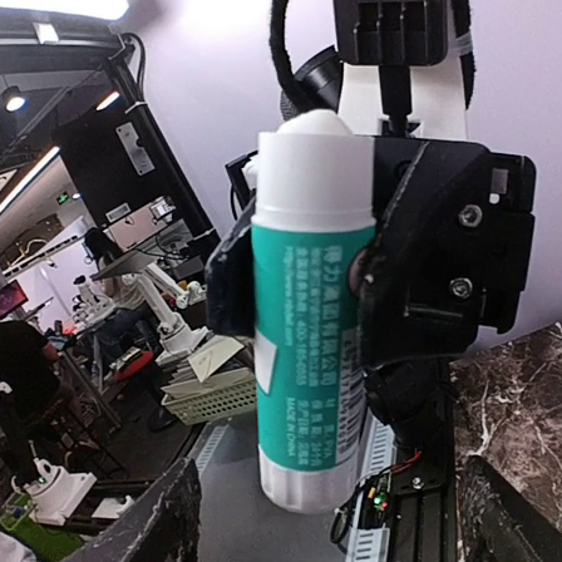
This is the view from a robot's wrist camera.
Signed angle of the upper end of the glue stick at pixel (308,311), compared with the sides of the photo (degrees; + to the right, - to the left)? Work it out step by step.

Ends: upper (312,110); lower (307,512)
Result: 1

